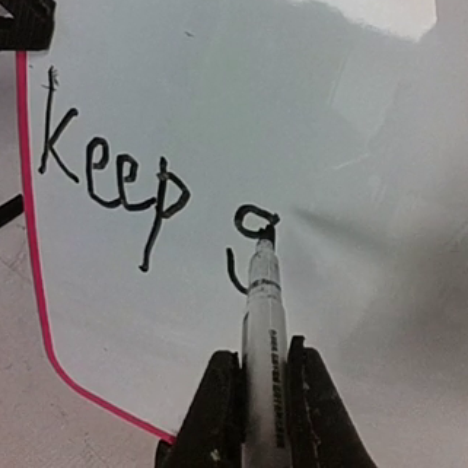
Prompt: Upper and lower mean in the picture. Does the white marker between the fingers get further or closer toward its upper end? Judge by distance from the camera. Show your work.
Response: Ends: upper x=264, y=238; lower x=266, y=467
Axis, lower to upper (right, down, forward): [0.05, -0.45, 0.89]
Result: further

